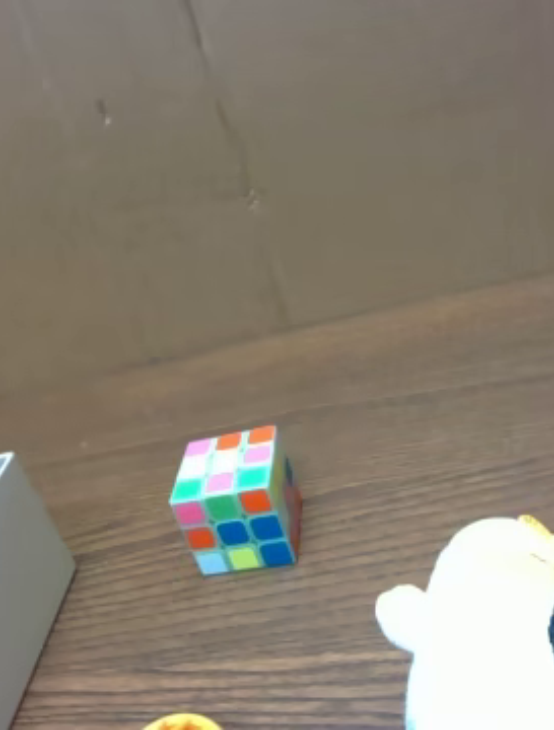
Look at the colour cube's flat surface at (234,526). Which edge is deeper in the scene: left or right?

Left.

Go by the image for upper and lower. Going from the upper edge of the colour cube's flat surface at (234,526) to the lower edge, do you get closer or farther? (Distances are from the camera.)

Farther.

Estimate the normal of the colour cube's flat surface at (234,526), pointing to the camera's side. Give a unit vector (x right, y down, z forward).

[-0.08, 0.48, -0.88]

